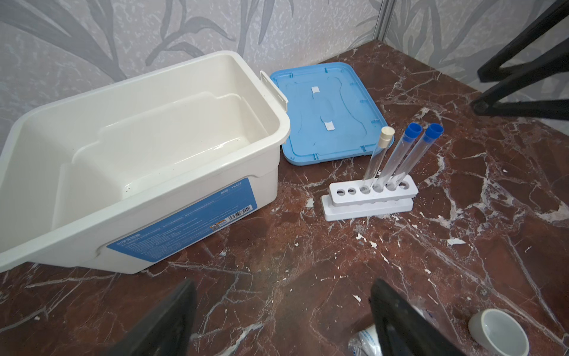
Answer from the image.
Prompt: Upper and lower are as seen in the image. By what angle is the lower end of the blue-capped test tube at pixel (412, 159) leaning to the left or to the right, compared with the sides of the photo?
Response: to the left by 38 degrees

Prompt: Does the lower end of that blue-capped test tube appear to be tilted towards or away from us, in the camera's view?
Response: away from us

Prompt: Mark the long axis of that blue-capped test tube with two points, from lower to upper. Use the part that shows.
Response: (388, 189) and (439, 124)

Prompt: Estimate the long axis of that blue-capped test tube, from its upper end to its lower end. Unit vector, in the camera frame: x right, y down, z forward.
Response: x=-0.02, y=0.58, z=0.82

